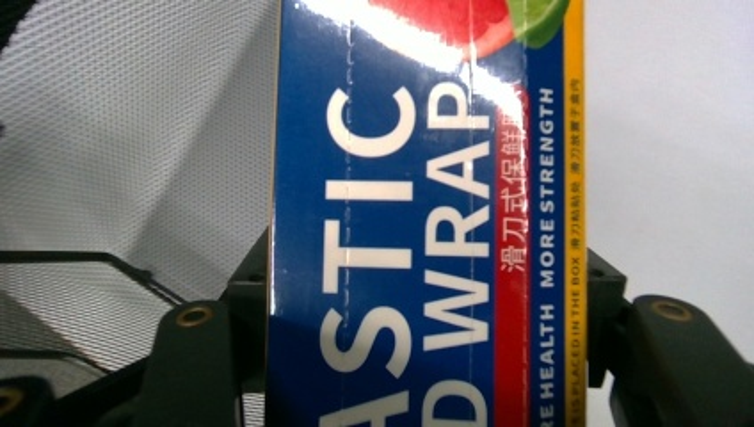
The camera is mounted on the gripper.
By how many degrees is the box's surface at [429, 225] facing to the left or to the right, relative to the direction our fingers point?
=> 4° left
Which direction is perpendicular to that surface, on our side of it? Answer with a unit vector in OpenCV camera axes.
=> x=-0.06, y=-0.02, z=-1.00
